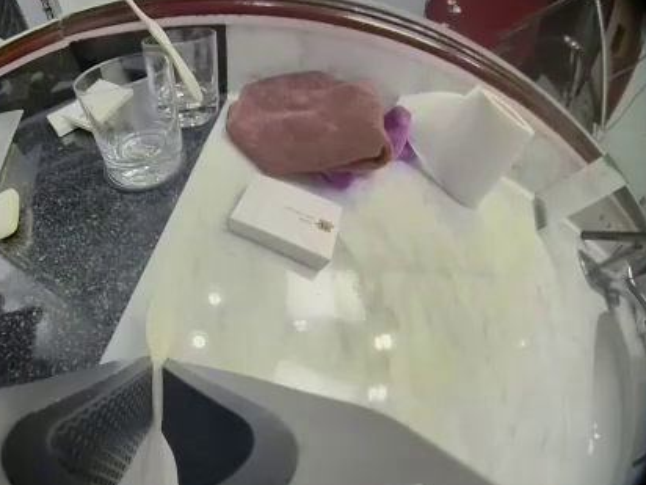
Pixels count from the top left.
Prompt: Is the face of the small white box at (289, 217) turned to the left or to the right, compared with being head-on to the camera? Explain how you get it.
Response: Normal (right, down, forward): [0.36, -0.51, -0.78]
Result: to the right

